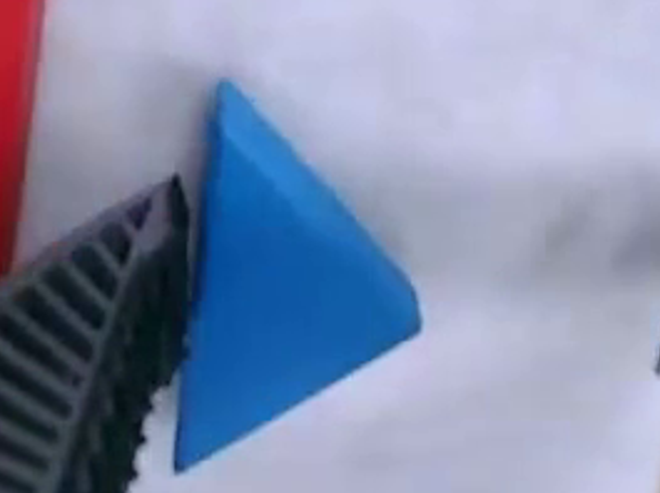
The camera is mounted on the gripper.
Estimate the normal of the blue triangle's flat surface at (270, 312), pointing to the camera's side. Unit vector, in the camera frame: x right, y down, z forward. [-0.01, 0.54, -0.84]
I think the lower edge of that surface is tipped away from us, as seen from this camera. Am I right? yes
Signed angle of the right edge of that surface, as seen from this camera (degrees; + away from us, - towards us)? -4
